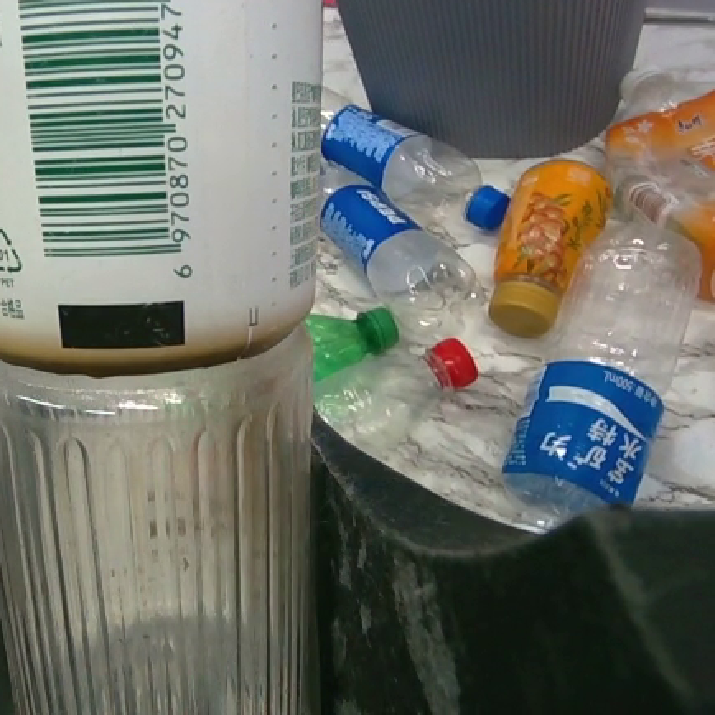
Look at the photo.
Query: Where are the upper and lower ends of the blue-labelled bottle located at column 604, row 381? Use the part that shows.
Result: column 661, row 224 and column 549, row 530
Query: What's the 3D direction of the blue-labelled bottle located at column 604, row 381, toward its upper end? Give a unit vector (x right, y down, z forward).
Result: x=0.41, y=-0.84, z=0.35
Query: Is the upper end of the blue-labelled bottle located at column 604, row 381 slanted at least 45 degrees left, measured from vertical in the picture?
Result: no
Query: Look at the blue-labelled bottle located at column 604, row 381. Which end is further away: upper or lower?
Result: upper
